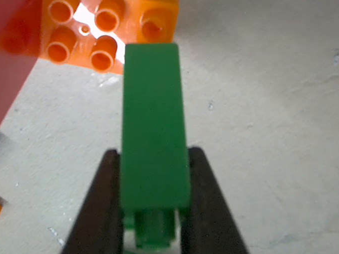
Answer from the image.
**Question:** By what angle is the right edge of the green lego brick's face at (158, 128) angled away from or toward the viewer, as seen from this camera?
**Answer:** 2 degrees away from the viewer

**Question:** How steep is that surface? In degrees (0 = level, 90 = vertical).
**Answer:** 66 degrees

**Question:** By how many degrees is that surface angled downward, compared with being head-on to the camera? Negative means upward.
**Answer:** -21

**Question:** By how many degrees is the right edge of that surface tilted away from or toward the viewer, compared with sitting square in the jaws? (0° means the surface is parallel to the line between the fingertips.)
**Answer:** 1 degree away from the viewer

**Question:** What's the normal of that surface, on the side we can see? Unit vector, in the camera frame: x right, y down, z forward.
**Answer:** x=0.05, y=-0.37, z=-0.93

